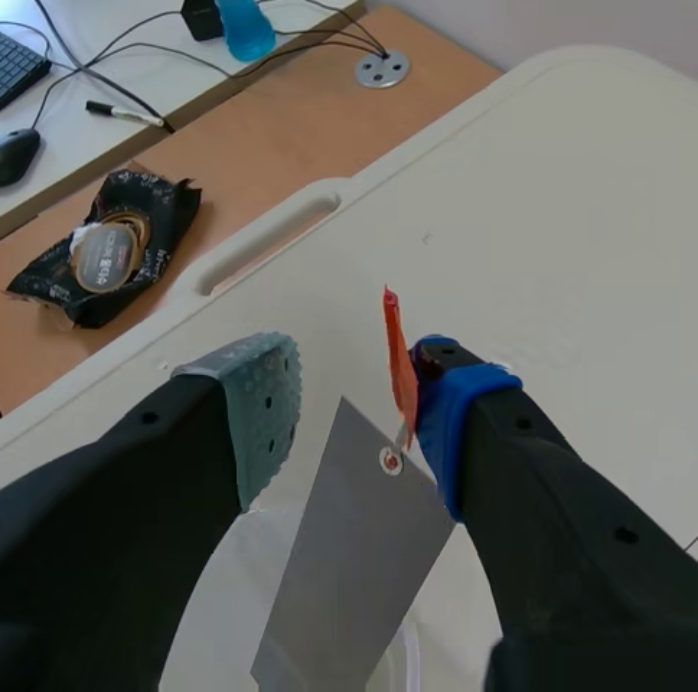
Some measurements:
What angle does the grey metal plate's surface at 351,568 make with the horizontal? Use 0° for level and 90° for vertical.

50 degrees

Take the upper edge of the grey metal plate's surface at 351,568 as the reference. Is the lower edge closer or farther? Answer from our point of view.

farther

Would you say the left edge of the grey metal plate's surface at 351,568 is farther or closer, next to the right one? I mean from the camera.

farther

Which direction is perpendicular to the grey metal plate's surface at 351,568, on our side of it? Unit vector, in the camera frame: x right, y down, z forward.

(-0.67, 0.25, -0.70)

